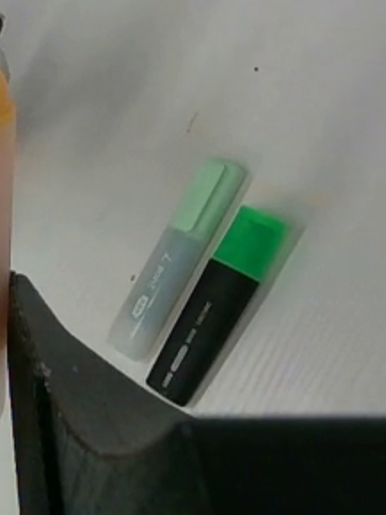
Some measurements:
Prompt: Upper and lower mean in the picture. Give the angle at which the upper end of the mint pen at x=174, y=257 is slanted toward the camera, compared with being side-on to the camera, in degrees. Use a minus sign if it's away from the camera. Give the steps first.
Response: Ends: upper x=228, y=161; lower x=121, y=352
Axis, lower to upper (right, down, forward): (0.48, -0.88, 0.04)
Result: -2

